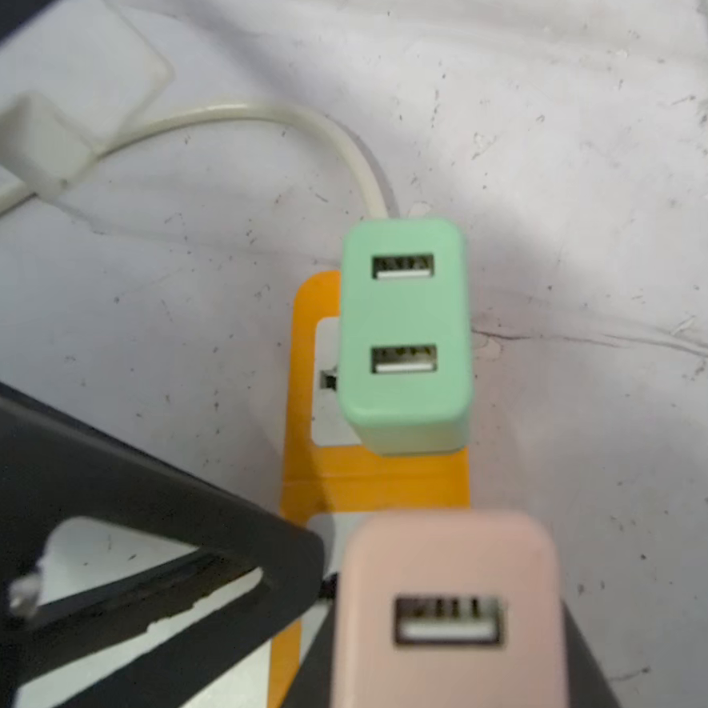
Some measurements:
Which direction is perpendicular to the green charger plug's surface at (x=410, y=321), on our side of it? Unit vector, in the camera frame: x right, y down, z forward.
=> (-0.17, -0.30, -0.94)
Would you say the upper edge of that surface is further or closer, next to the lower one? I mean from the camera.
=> Further
